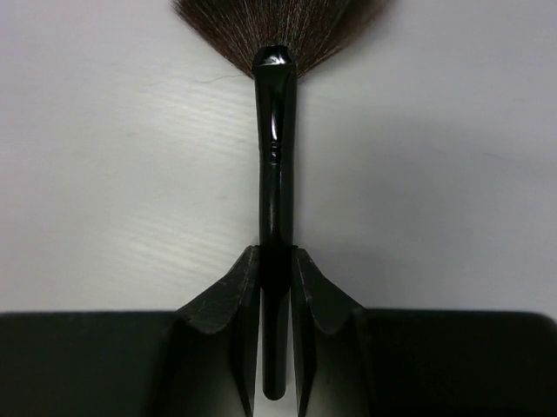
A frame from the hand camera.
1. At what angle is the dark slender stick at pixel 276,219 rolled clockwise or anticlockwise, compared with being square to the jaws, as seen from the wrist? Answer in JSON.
{"direction": "clockwise", "degrees": 1}
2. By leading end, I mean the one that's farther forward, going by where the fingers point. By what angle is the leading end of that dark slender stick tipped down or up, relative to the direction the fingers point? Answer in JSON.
{"direction": "up", "degrees": 50}
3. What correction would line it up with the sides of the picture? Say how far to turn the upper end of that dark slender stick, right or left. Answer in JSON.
{"turn": "none", "degrees": 0}
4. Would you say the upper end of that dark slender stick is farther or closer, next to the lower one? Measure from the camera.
Closer
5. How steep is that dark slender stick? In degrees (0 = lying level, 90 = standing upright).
1 degree
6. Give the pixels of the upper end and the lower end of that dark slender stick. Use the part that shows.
278,46 and 275,399
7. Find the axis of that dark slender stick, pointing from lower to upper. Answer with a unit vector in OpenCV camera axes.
x=0.01, y=-0.99, z=-0.17
